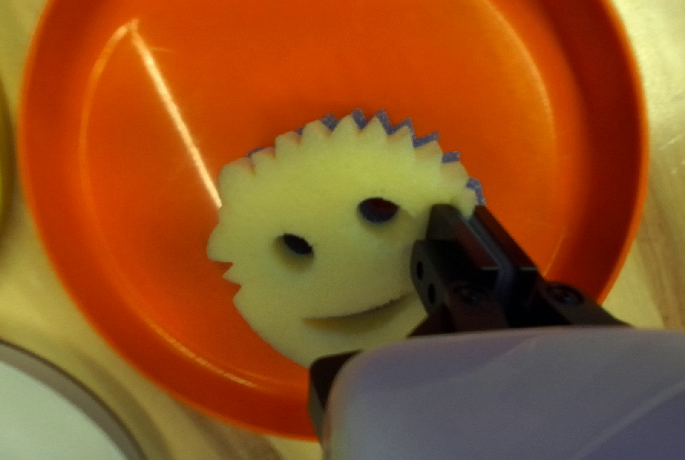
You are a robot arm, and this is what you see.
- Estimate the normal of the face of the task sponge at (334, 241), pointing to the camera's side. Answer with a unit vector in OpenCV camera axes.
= [-0.08, 0.44, -0.89]
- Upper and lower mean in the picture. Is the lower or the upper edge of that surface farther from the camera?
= the lower edge
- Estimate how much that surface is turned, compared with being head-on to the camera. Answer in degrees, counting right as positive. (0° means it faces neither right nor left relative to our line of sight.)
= -6
